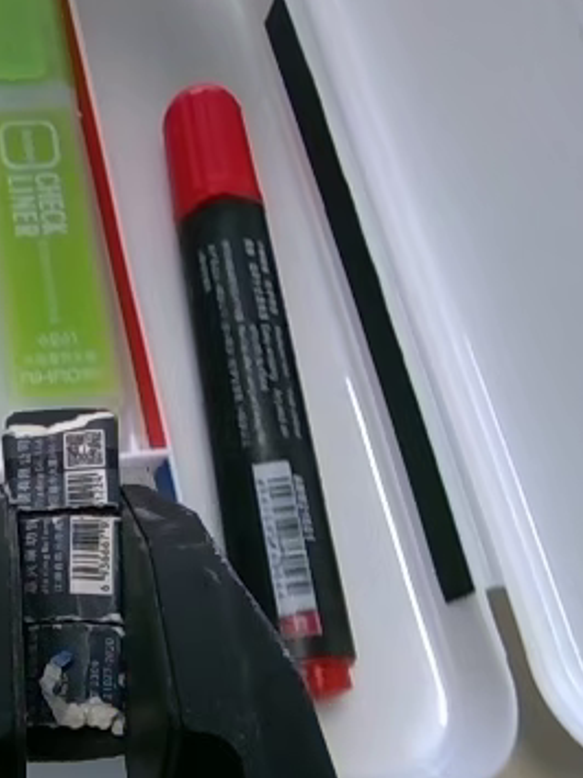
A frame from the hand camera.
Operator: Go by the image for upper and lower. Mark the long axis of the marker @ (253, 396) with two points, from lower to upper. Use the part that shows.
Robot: (309, 701) and (193, 87)
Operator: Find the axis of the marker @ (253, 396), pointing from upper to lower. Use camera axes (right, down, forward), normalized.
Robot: x=0.19, y=0.90, z=-0.40
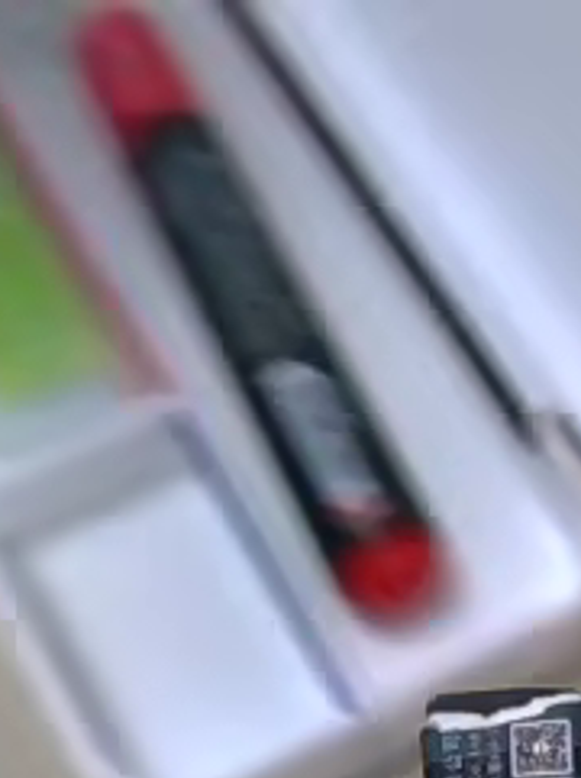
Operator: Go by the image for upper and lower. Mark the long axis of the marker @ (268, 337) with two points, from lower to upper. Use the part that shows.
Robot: (414, 615) and (98, 12)
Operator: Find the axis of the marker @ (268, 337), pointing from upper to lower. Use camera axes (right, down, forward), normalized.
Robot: x=0.39, y=0.74, z=-0.54
